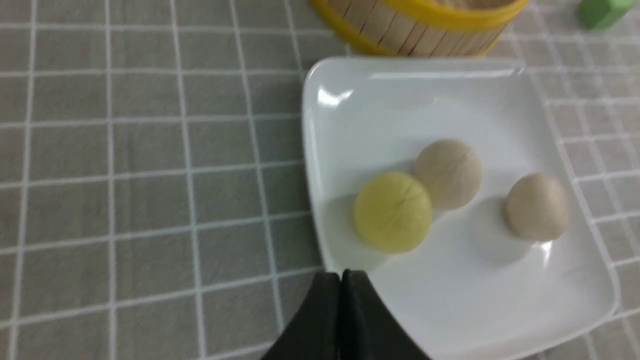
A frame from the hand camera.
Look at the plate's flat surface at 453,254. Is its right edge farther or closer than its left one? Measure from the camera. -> farther
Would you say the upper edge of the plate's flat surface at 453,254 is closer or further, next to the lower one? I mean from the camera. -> further
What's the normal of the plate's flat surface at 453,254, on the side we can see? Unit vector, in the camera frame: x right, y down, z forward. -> (0.29, -0.39, -0.87)
